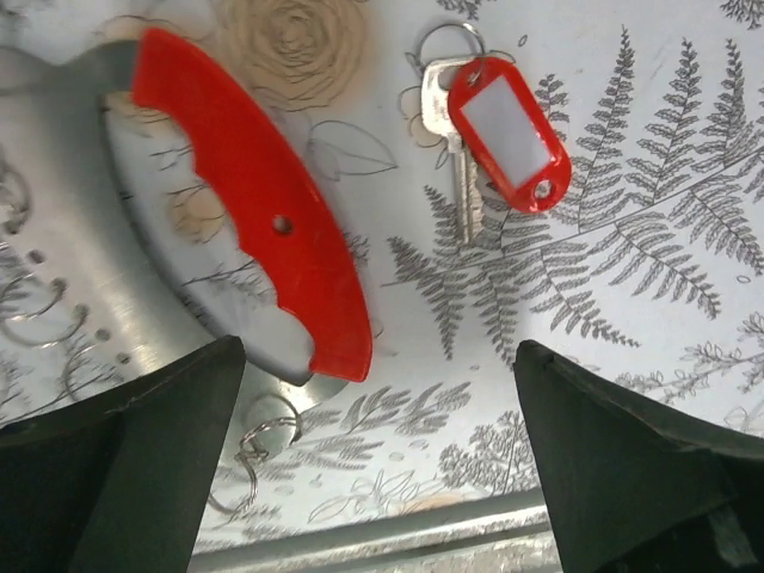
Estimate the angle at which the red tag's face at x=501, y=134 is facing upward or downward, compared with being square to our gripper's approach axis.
Up by 22°.
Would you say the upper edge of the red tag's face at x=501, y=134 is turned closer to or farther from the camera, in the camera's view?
Closer.
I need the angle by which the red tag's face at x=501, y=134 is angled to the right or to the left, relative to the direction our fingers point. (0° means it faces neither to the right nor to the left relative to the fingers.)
0°.
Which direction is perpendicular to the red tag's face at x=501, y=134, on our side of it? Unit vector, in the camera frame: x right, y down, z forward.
(0.00, 0.47, -0.88)
